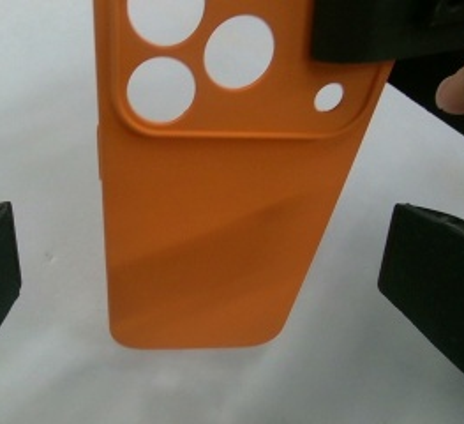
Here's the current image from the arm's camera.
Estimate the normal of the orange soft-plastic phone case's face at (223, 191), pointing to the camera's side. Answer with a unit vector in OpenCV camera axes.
(0.21, 0.63, -0.74)
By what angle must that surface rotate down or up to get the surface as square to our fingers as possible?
Turn it up by 22 degrees
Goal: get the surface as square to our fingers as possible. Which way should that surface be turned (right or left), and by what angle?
Turn it left by 4 degrees
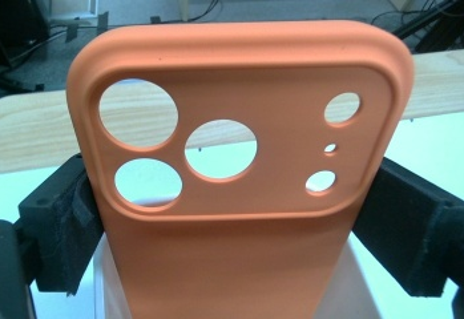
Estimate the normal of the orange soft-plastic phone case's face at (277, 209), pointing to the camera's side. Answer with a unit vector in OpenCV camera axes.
(0.11, 0.53, -0.84)
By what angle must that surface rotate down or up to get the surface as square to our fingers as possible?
Turn it up by 14 degrees
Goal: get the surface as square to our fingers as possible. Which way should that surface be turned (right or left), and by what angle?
0 degrees
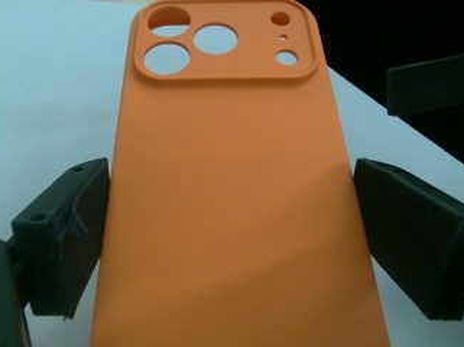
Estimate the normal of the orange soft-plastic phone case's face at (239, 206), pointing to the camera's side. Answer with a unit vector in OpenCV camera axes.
(0.12, -0.37, -0.92)
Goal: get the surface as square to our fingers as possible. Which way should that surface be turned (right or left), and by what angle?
Turn it left by 1 degree
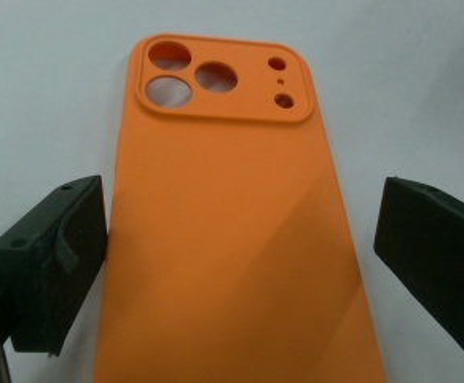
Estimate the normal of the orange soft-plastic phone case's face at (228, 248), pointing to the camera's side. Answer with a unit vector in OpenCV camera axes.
(0.17, -0.46, -0.87)
